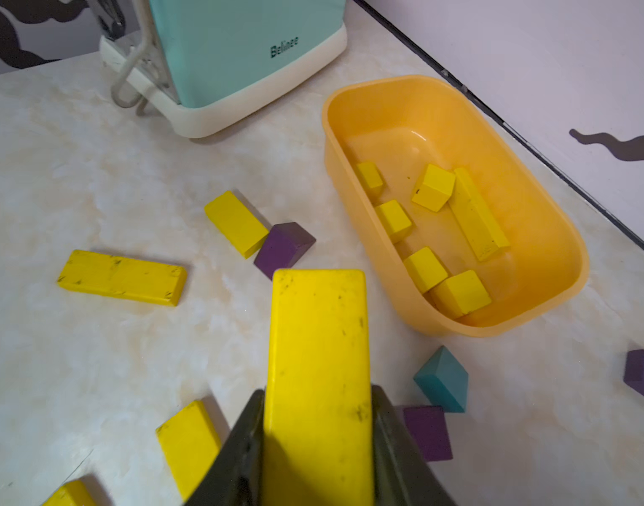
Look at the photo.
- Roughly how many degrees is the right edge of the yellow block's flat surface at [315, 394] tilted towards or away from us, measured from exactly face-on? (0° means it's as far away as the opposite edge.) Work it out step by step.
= Normal (right, down, forward): [0.04, -0.34, -0.94]
Result: 1 degree away from us
